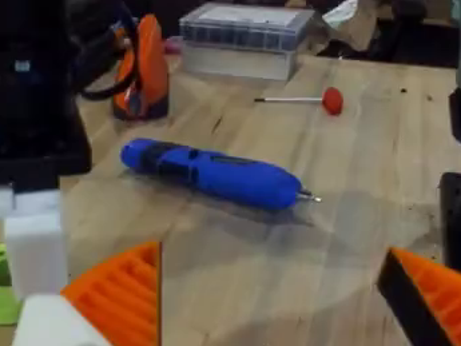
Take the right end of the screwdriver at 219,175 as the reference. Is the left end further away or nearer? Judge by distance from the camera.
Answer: further away
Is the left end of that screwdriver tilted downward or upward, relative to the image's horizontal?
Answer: upward
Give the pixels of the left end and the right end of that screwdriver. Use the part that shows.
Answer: 122,148 and 319,202
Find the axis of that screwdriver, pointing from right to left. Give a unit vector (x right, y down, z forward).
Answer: (-0.90, -0.25, 0.35)
